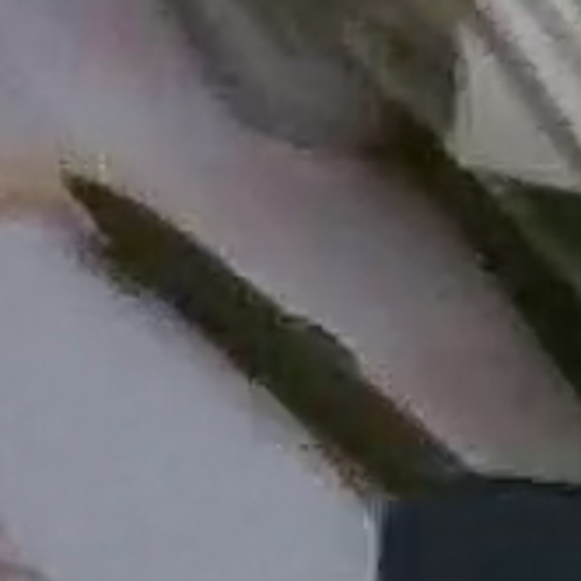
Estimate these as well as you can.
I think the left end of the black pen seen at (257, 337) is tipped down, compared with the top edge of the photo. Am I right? no
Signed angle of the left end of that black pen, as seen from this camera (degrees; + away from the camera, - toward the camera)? 6
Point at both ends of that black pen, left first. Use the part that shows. (63, 180) and (445, 497)
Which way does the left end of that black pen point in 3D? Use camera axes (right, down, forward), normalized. x=-0.80, y=-0.59, z=0.11
